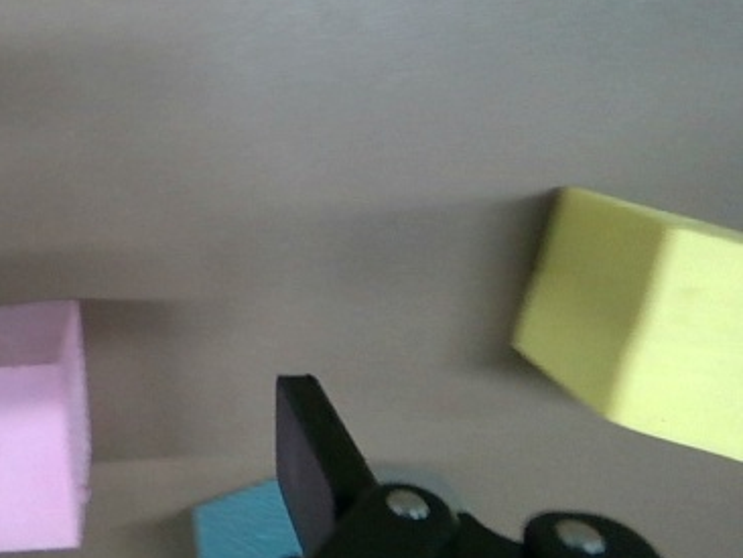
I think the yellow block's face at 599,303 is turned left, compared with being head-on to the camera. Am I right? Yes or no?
Yes

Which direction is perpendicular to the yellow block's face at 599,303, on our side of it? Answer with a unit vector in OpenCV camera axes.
(-0.91, -0.21, -0.36)

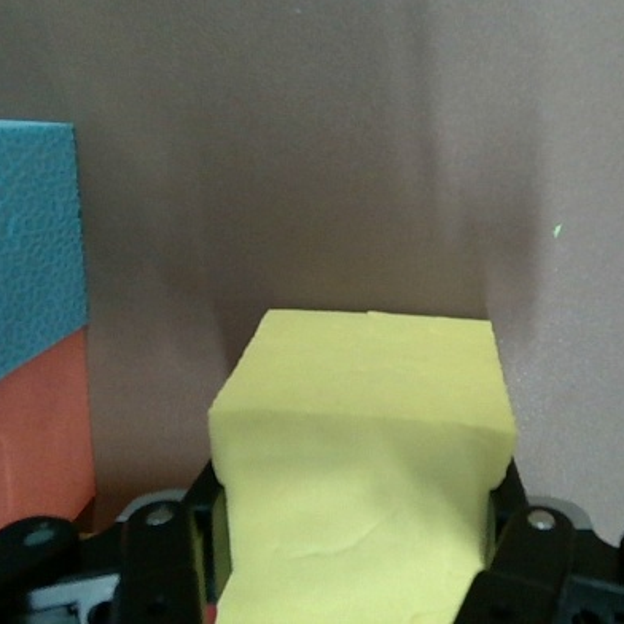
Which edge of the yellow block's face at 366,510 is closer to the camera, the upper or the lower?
Upper

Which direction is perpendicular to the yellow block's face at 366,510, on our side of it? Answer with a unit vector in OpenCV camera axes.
(-0.13, 0.30, -0.94)

